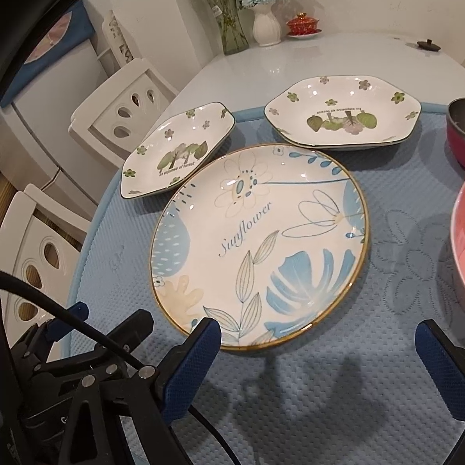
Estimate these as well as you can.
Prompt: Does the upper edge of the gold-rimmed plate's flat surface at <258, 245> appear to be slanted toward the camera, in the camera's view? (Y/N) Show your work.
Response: Normal (right, down, forward): [-0.40, -0.50, -0.77]
Result: N

